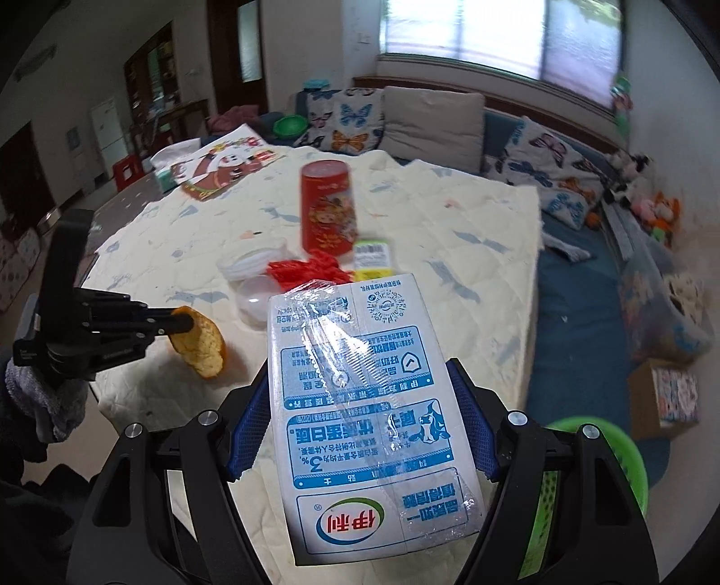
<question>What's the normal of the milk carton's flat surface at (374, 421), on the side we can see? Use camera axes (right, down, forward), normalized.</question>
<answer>x=-0.02, y=-0.56, z=-0.83</answer>
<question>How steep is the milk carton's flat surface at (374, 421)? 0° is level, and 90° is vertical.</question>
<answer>8°</answer>
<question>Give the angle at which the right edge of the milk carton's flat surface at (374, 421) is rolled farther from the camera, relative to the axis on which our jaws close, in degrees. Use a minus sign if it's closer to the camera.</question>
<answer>-1</answer>
